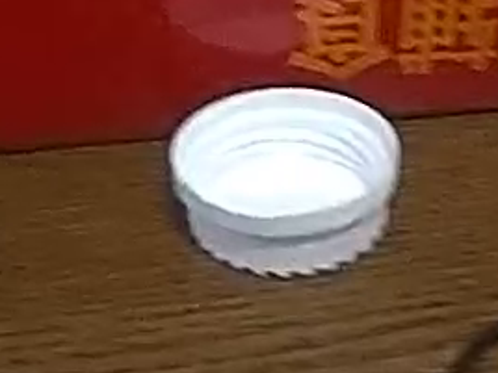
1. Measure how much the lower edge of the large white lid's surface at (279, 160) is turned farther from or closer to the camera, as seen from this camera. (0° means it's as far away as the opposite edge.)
closer by 52°
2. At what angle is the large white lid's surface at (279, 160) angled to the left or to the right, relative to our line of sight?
left by 3°
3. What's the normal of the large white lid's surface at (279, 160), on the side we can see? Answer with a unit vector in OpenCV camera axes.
(-0.04, -0.78, -0.63)
